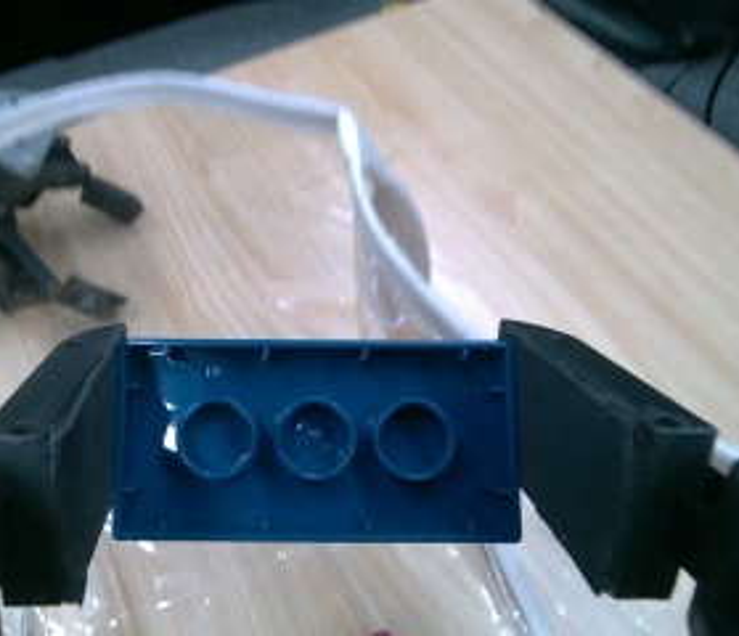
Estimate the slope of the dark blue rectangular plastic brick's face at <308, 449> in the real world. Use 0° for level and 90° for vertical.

25 deg.

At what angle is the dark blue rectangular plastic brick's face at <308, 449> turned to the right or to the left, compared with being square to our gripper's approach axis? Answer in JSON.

{"direction": "left", "degrees": 2}

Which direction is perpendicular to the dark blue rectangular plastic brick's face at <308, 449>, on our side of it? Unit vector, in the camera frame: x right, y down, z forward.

(0.16, -0.09, -0.98)

